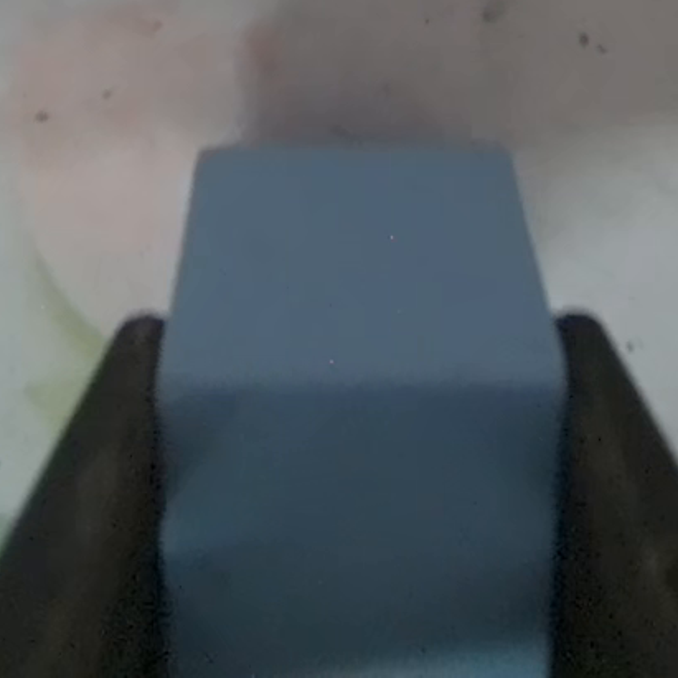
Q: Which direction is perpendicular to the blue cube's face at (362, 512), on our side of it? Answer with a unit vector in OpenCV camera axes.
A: [0.05, 0.56, -0.83]
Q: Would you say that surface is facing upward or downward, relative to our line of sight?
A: downward
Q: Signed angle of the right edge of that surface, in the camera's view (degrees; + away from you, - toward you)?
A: 5
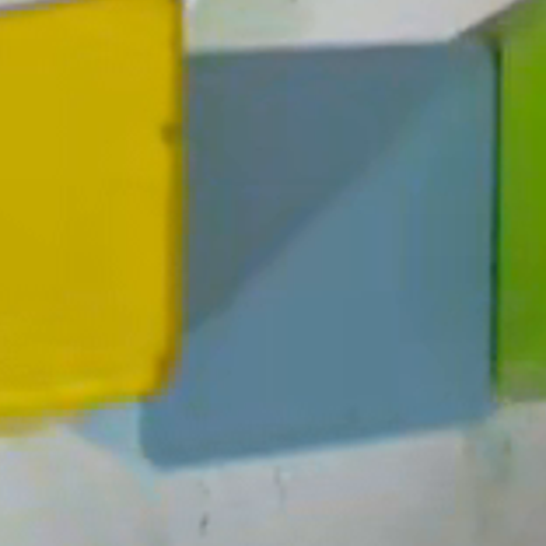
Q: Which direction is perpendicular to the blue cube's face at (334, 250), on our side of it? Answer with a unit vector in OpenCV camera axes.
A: [0.31, 0.01, -0.95]
